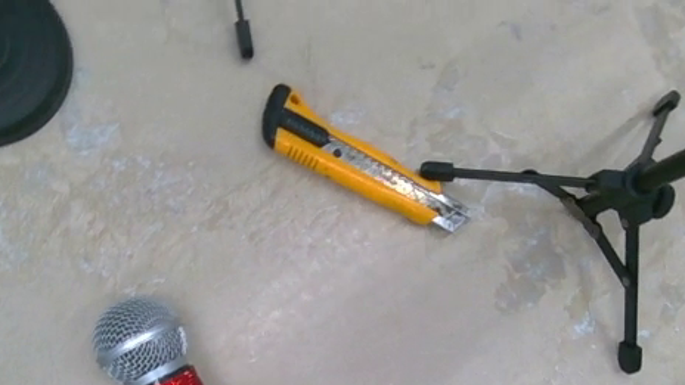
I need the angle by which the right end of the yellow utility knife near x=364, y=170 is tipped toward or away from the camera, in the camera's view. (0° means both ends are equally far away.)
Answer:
away by 6 degrees
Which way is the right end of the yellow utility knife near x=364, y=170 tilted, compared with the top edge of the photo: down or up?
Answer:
down
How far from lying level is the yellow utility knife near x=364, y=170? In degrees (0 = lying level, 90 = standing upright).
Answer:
2 degrees
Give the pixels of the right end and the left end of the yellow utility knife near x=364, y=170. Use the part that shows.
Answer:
x=465, y=224 and x=260, y=115
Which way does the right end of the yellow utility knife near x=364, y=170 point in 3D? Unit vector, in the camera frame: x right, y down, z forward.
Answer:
[0.89, 0.45, 0.08]
